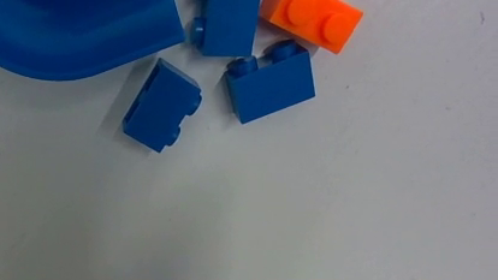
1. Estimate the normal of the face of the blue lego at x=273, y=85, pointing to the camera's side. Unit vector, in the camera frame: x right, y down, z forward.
[0.20, 0.33, -0.92]
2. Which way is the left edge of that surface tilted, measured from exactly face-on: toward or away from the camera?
toward the camera
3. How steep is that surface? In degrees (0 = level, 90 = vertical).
3 degrees
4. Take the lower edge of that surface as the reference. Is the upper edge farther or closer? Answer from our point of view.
closer
